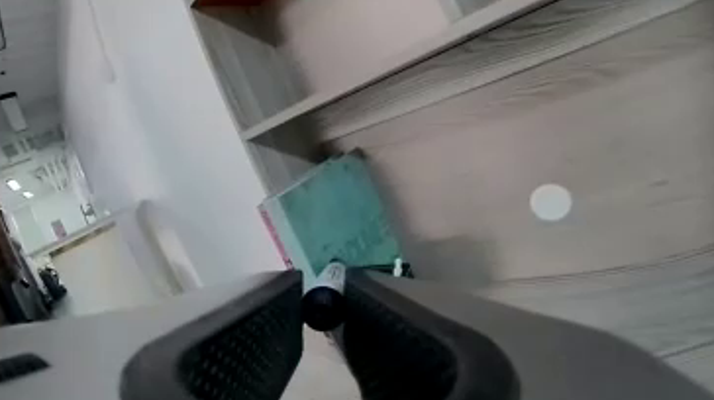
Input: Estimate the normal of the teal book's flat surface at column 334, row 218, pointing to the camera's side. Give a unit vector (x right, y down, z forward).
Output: (0.74, -0.11, -0.66)
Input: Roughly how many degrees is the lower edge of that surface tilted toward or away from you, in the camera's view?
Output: toward by 5°
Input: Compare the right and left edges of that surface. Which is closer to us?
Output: left
